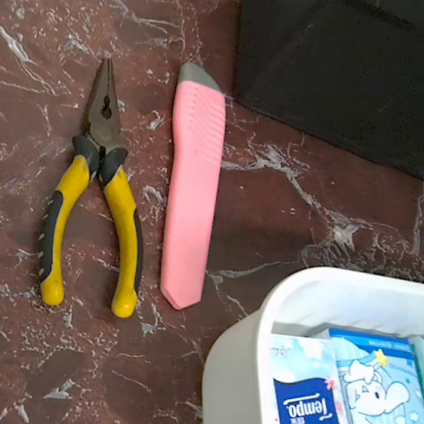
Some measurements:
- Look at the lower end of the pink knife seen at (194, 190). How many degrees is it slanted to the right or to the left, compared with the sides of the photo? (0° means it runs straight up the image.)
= 6 degrees to the left.
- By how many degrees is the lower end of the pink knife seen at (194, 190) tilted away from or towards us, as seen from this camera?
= 32 degrees towards us.
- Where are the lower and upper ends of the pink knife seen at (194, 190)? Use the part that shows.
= (182, 309) and (206, 63)
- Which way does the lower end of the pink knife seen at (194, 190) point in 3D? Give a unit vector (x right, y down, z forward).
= [-0.06, 0.88, -0.48]
